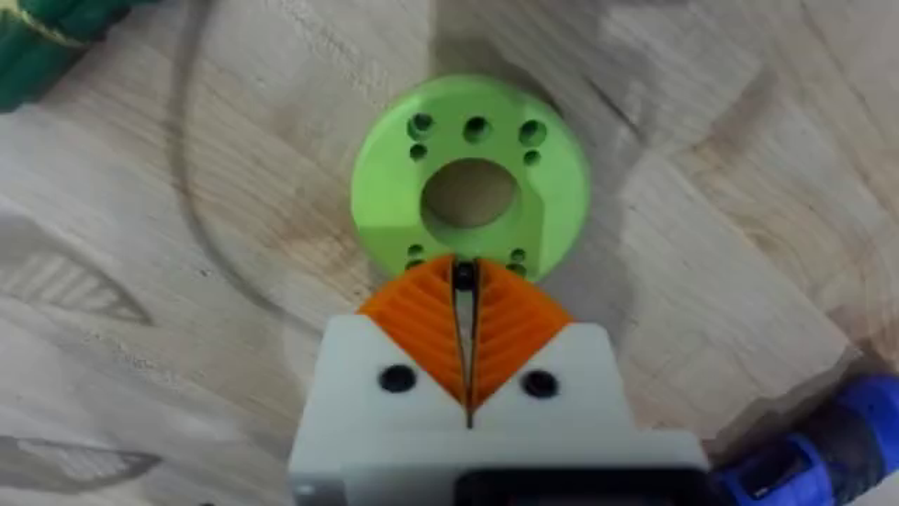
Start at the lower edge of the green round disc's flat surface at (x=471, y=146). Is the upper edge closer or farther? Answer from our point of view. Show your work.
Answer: Normal (right, down, forward): [0.02, 0.50, -0.87]
Result: Closer
